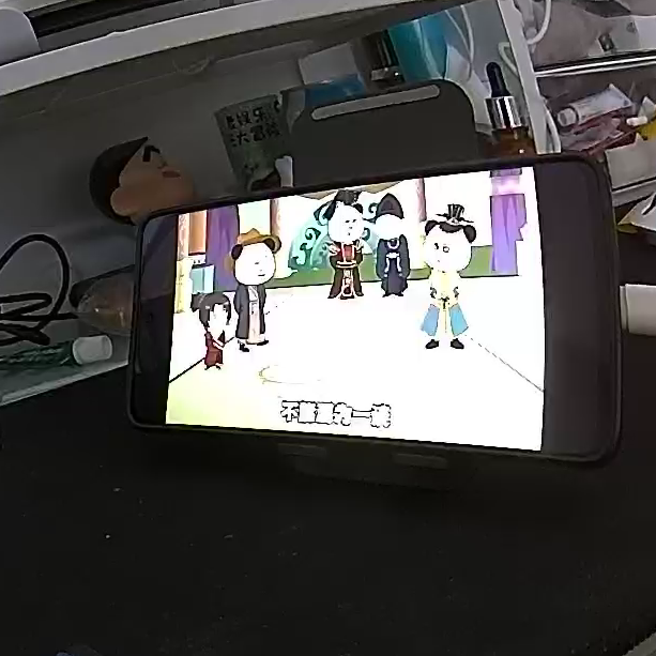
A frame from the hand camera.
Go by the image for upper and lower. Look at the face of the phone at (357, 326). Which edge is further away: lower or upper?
The upper edge.
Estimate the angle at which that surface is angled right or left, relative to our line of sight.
26 deg left.
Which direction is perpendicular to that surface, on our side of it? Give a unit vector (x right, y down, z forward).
x=-0.46, y=-0.20, z=-0.87
